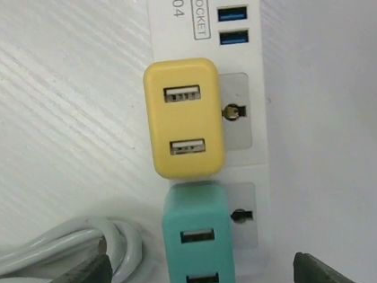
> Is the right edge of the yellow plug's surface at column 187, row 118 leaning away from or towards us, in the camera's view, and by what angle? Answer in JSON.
{"direction": "towards", "degrees": 4}
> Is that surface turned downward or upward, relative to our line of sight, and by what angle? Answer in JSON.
{"direction": "none", "degrees": 0}
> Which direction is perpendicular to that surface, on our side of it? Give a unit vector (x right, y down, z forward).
x=-0.06, y=0.06, z=-1.00
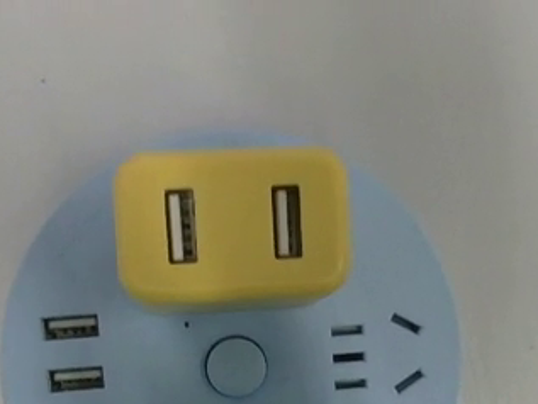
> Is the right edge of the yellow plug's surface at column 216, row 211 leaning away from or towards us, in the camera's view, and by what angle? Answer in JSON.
{"direction": "away", "degrees": 5}
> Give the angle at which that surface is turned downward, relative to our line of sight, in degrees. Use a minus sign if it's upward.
-12
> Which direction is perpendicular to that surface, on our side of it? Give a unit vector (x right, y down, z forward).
x=0.15, y=-0.22, z=-0.96
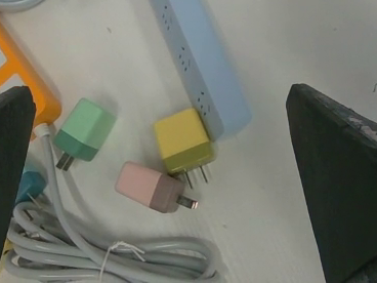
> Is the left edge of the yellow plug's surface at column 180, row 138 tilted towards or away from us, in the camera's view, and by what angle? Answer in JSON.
{"direction": "away", "degrees": 10}
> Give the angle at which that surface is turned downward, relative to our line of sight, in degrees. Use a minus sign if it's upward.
-12
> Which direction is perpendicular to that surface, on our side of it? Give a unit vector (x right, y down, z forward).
x=-0.16, y=-0.20, z=-0.97
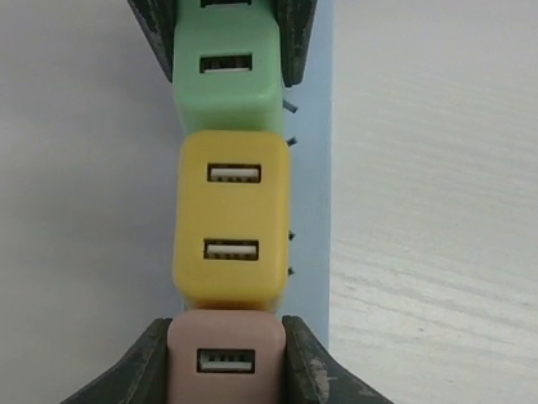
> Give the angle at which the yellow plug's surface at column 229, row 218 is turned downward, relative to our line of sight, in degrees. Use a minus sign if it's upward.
-16
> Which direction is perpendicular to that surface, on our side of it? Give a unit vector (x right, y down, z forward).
x=0.02, y=-0.30, z=-0.96
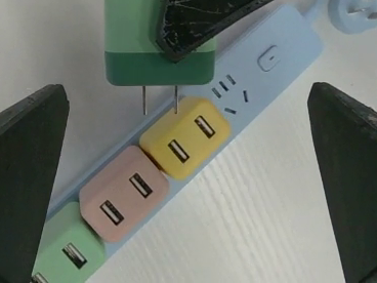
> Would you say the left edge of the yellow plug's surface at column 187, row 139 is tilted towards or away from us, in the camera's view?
Towards
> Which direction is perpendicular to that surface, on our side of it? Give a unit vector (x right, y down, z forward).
x=0.23, y=0.07, z=-0.97
